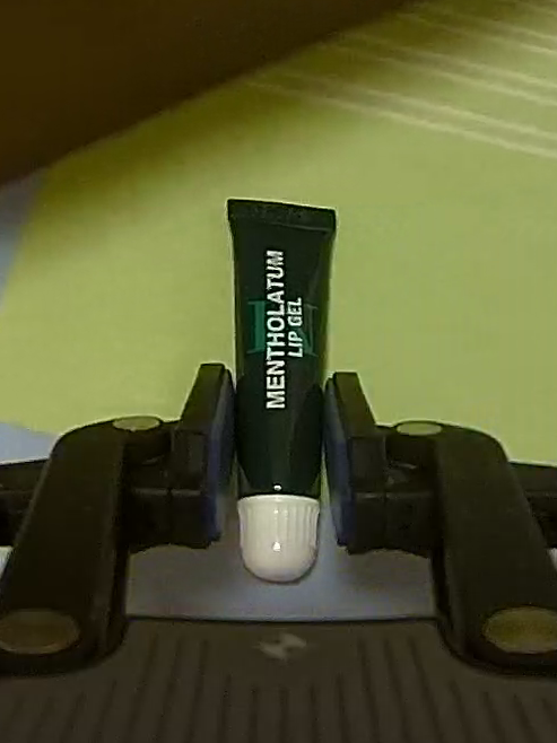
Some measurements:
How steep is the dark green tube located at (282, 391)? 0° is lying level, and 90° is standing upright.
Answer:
6 degrees.
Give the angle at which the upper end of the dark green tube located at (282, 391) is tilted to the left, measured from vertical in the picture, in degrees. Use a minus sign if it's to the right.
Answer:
-2
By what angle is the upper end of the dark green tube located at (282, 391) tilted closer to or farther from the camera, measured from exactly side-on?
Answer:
Farther from the camera by 9 degrees.
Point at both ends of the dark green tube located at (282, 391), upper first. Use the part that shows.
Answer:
(290, 201) and (274, 579)
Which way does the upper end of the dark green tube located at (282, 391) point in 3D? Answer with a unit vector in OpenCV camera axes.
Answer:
(0.04, -0.98, 0.17)
